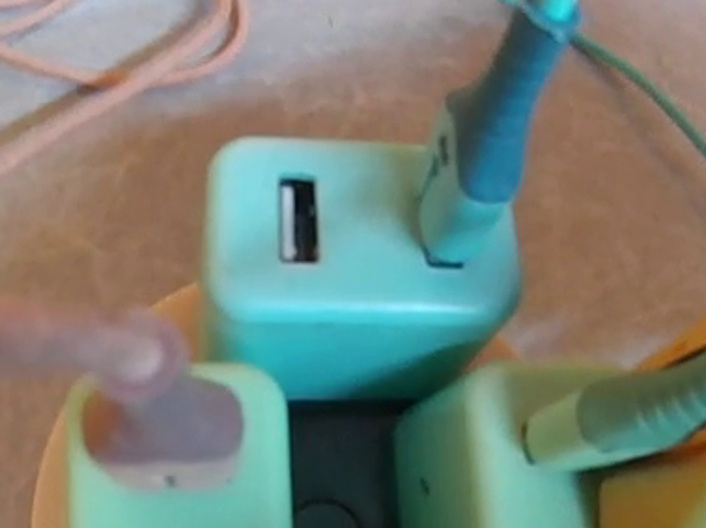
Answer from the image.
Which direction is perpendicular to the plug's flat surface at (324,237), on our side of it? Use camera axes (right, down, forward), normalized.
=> x=0.14, y=-0.44, z=-0.89
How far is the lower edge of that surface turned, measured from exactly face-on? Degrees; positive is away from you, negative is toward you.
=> -28
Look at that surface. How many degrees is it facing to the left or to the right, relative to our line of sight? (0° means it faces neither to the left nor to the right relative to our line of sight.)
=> To the right by 7°.
